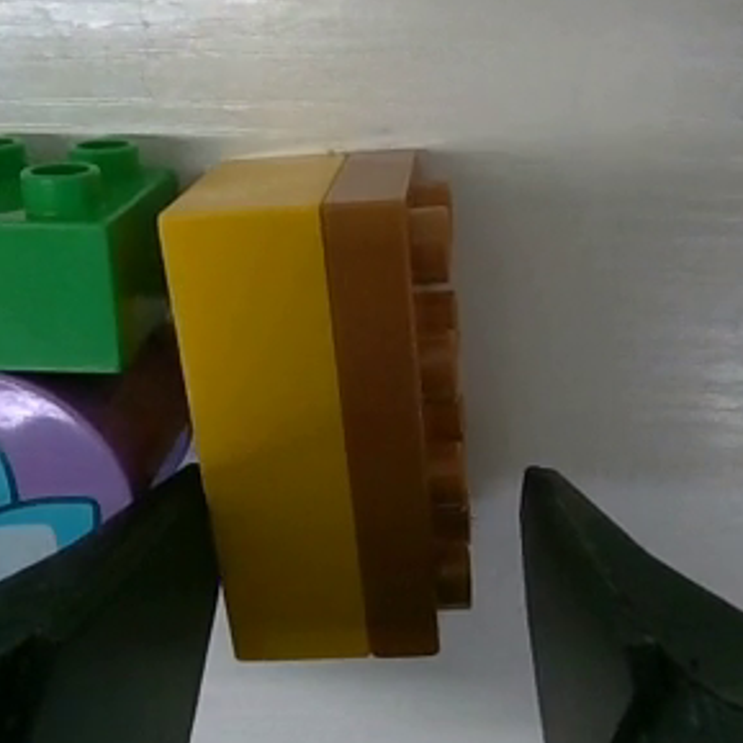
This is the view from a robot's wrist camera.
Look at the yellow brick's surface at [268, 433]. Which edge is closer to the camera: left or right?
the right edge
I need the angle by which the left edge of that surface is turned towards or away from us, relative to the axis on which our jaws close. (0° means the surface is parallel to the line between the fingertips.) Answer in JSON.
{"direction": "away", "degrees": 3}
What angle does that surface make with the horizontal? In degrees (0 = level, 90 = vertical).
2°
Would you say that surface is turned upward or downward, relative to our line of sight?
down
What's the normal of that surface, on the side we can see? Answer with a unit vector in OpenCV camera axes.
[-0.10, 0.37, -0.92]
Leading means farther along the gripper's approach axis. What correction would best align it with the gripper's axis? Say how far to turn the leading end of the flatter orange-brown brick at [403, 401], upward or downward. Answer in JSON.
{"turn": "down", "degrees": 60}
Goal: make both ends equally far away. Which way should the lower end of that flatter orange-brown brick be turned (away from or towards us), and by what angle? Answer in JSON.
{"turn": "towards", "degrees": 24}
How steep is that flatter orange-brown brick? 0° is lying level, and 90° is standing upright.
2°
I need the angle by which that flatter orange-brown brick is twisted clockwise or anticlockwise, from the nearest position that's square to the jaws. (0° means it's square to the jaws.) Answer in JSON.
{"direction": "anticlockwise", "degrees": 5}
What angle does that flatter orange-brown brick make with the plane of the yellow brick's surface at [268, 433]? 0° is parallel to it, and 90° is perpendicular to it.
1°
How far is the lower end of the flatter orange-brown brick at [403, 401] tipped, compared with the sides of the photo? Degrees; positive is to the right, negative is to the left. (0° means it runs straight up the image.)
5
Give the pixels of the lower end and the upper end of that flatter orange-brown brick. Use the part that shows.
[423, 654] and [383, 152]
